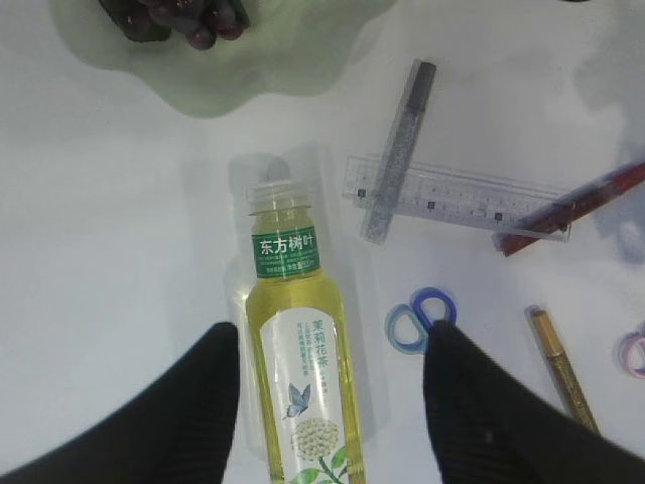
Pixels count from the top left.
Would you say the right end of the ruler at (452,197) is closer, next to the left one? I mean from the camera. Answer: no
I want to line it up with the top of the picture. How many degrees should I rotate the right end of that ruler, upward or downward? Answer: turn it 11 degrees upward
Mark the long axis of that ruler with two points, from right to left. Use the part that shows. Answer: (573,221) and (345,175)
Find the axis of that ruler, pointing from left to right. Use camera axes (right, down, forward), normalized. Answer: [0.97, 0.18, 0.15]
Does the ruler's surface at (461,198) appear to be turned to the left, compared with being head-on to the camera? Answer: no
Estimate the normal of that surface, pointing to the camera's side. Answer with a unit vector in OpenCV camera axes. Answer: [0.17, 0.07, -0.98]
